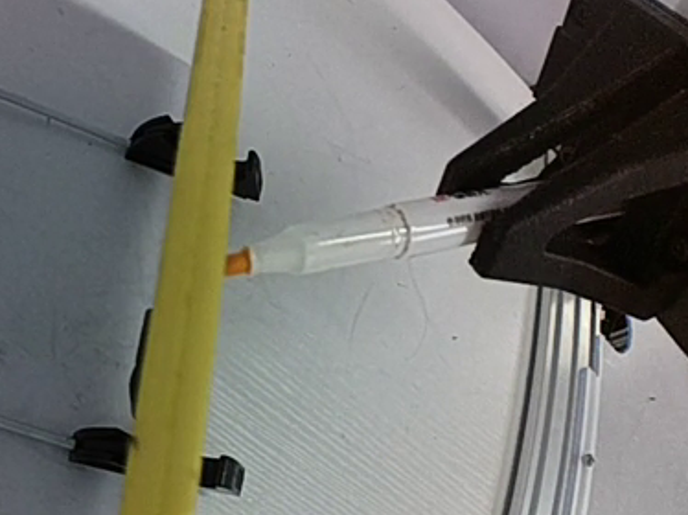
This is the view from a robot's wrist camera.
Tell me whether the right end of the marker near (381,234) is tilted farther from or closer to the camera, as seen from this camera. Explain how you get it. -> Ends: right (537,198); left (226,270)
Axis, left to right (right, down, forward): [0.84, -0.20, 0.50]
Result: farther
